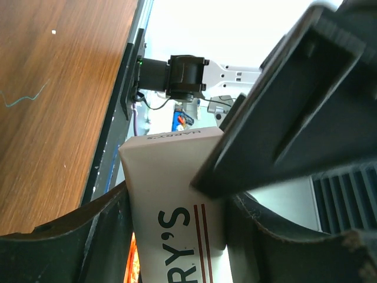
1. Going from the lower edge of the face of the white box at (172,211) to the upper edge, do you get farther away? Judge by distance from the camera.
No
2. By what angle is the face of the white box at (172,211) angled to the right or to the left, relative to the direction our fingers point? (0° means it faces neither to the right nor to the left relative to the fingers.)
1 deg to the right
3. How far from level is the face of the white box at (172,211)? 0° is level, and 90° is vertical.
86 deg
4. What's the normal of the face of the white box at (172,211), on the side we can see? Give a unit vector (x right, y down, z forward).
(0.01, 0.13, -0.99)
